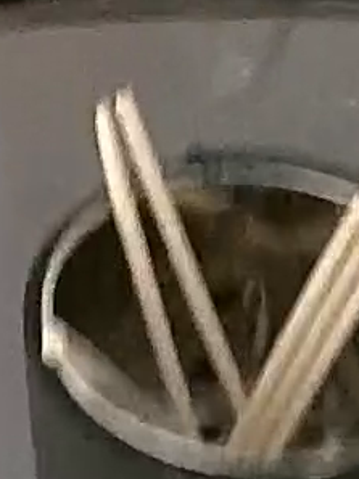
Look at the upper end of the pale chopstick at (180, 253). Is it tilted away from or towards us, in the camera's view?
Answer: Towards us
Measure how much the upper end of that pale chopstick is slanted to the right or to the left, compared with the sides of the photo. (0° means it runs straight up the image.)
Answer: To the left by 21°
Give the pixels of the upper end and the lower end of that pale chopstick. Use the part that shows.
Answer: (119, 90) and (245, 417)
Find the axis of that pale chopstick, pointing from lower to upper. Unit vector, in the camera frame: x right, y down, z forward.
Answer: [-0.35, -0.88, -0.33]
